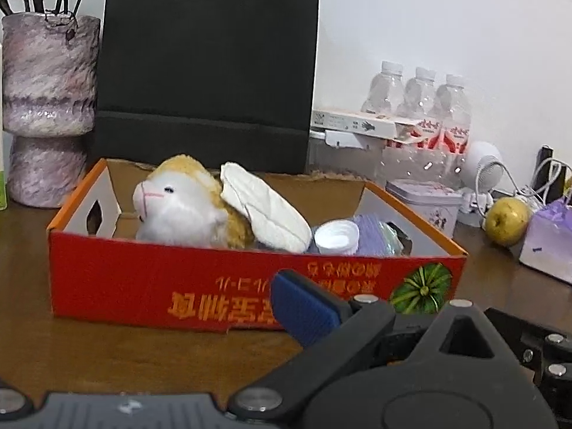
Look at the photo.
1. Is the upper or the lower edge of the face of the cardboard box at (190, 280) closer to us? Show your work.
Normal (right, down, forward): [0.22, 0.38, -0.90]
Result: upper
